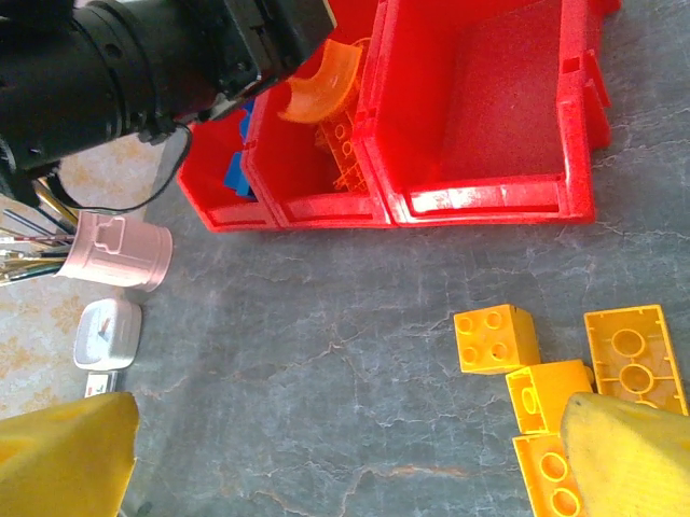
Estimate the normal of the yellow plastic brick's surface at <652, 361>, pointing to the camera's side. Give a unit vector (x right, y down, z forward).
[-0.66, -0.21, -0.72]
